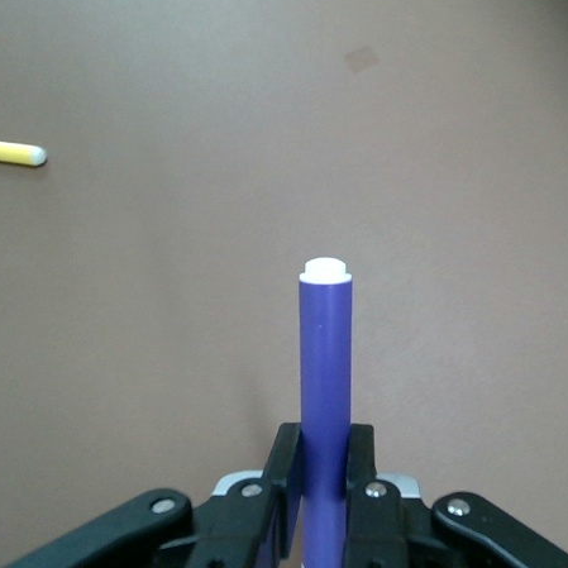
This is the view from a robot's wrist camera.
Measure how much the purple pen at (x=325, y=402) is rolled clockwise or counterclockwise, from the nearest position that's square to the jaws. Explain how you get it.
Ends: lower (x=324, y=567); upper (x=325, y=258)
Axis, upper to lower (right, down, forward): [0.01, 0.99, 0.16]
Fingers: [0.15, -0.12, 0.98]
Result: CW by 2 degrees
